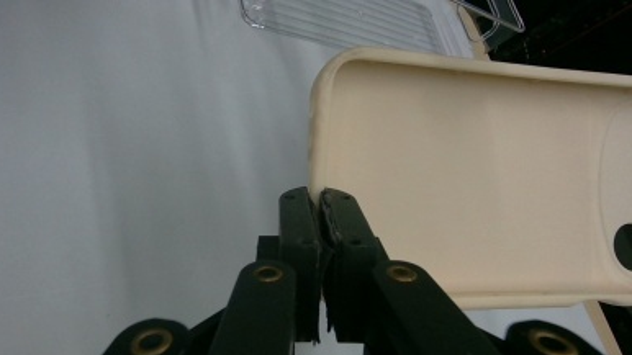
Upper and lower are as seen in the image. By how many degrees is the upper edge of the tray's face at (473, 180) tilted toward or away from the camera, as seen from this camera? Toward by 2°.
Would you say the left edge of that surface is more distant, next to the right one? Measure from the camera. Nope.
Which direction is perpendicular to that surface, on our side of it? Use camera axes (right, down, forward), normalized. x=0.27, y=0.02, z=-0.96
